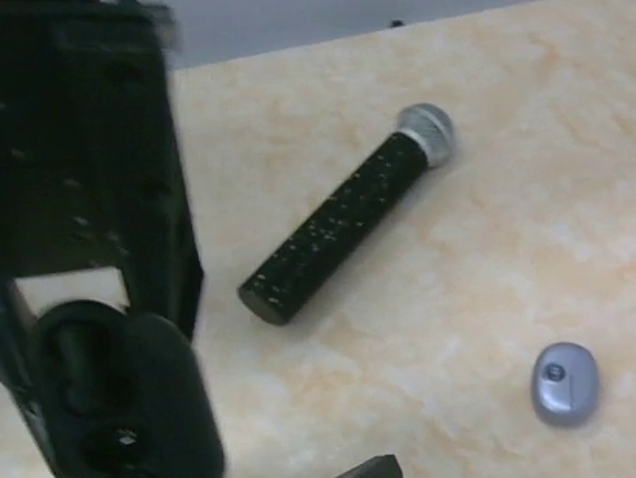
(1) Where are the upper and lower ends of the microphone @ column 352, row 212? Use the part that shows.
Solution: column 444, row 112 and column 257, row 316
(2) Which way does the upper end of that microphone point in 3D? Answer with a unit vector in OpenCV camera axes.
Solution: [0.60, -0.69, 0.41]
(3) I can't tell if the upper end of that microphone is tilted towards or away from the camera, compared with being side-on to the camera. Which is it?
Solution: Away
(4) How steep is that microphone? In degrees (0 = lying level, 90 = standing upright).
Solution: 2°
